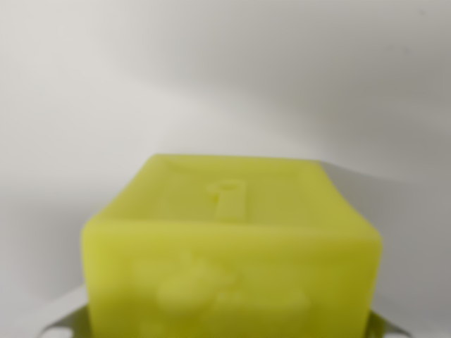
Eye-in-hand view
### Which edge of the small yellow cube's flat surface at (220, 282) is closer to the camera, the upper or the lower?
The upper edge

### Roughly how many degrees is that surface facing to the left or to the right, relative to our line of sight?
To the left by 1 deg

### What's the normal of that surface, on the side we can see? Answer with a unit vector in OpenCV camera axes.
[-0.01, 0.27, -0.96]

